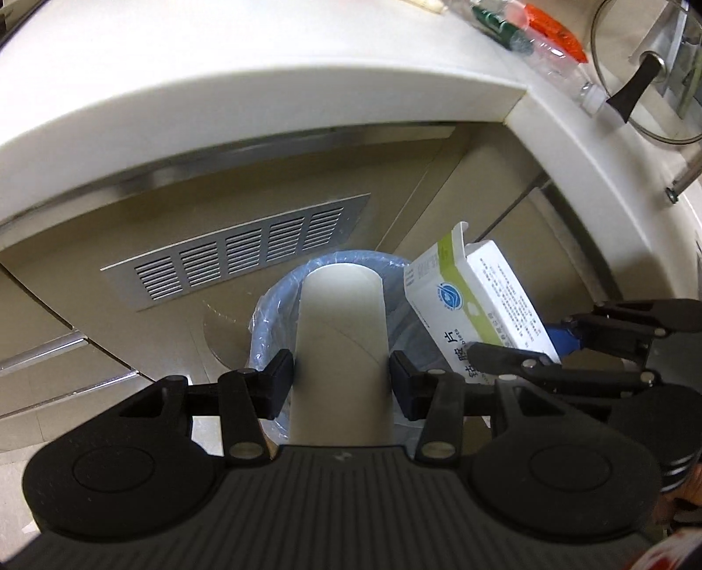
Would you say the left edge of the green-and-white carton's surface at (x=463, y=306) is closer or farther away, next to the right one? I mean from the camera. Farther away
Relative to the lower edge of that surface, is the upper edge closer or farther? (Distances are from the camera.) Closer
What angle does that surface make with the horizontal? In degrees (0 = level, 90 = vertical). 87°
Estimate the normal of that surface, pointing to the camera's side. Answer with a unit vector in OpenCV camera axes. [-0.77, 0.40, -0.50]
